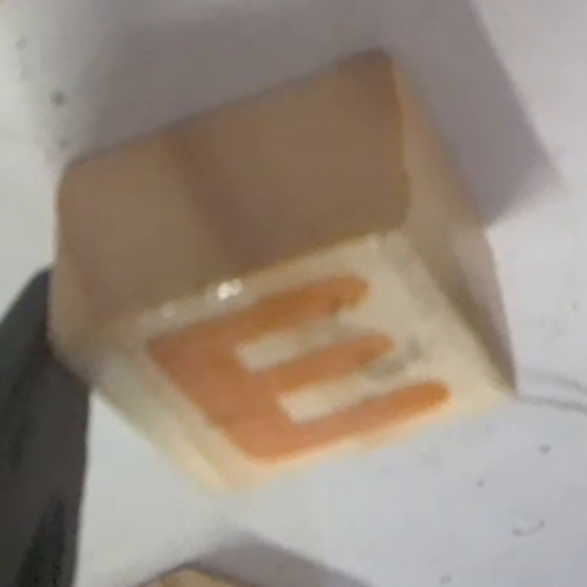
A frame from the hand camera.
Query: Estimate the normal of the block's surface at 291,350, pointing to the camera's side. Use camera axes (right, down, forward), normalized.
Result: [0.10, 0.86, -0.50]
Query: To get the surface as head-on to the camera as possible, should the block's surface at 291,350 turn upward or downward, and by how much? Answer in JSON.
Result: {"turn": "up", "degrees": 62}
